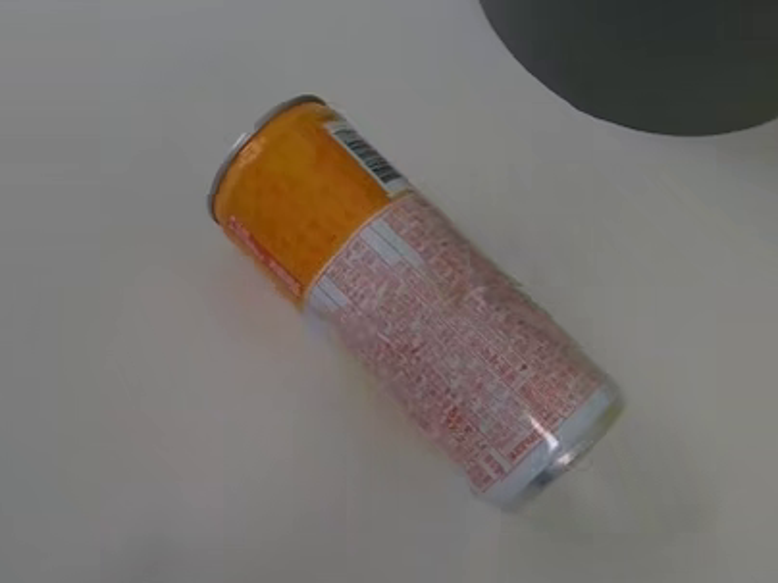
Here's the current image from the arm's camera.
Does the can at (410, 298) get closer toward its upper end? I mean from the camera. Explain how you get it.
Ends: upper (247, 131); lower (571, 466)
Axis, lower to upper (right, down, forward): [-0.68, -0.70, 0.20]
Result: no
